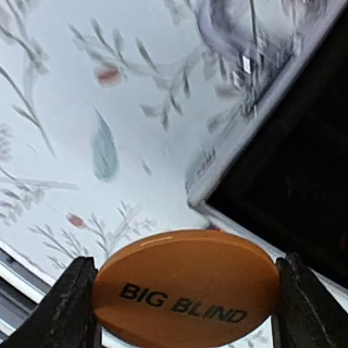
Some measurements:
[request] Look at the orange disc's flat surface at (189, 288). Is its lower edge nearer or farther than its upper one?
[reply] farther
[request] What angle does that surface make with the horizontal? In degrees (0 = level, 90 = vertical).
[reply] 14°
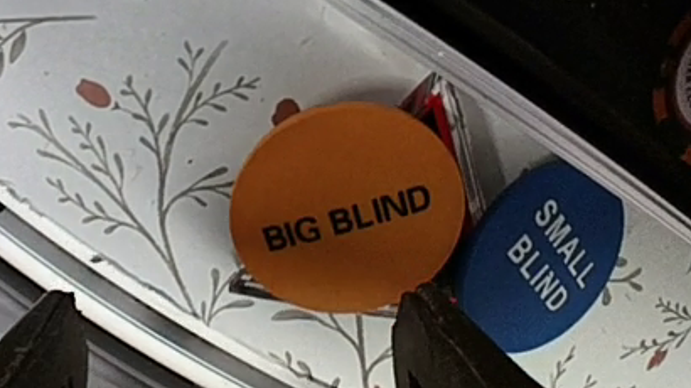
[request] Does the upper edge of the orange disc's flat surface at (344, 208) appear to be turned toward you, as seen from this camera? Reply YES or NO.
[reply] YES
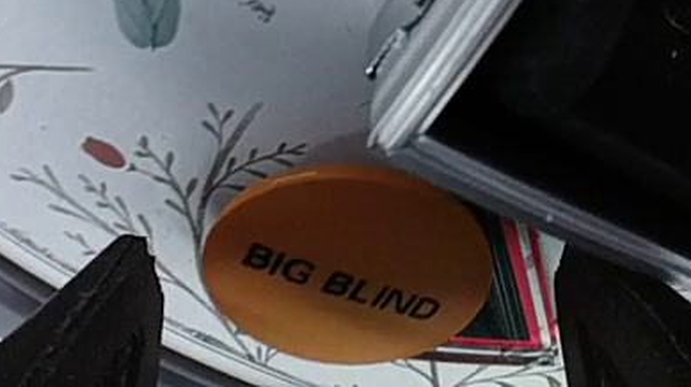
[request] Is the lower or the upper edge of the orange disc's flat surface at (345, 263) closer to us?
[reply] upper
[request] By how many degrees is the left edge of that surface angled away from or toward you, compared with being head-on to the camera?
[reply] 2° away
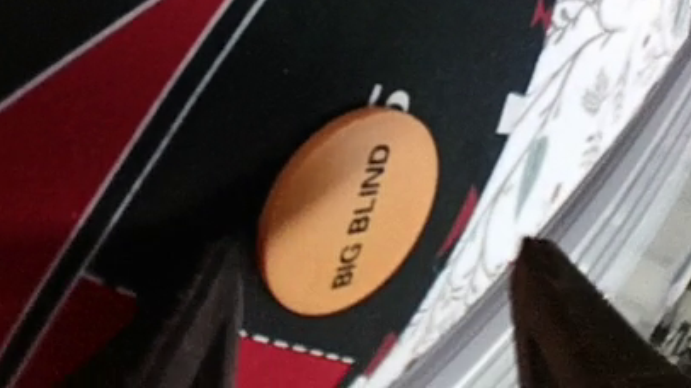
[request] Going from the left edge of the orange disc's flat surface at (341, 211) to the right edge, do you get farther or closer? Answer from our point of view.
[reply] farther
